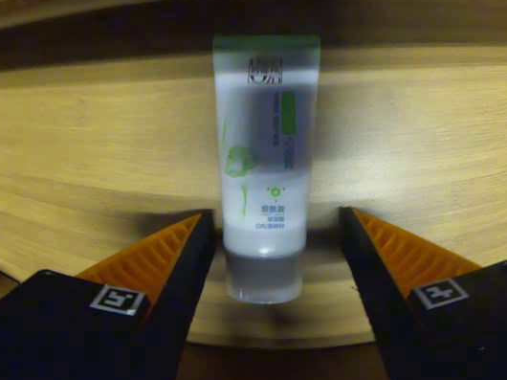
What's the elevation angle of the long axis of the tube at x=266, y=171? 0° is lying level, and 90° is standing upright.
9°
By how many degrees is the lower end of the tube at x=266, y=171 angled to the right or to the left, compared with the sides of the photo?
to the left by 1°
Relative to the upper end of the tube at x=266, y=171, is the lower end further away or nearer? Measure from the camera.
further away
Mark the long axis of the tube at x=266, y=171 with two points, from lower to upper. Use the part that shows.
x=264, y=304 and x=269, y=35
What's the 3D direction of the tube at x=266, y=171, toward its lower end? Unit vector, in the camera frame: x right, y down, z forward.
(-0.01, 0.93, 0.38)
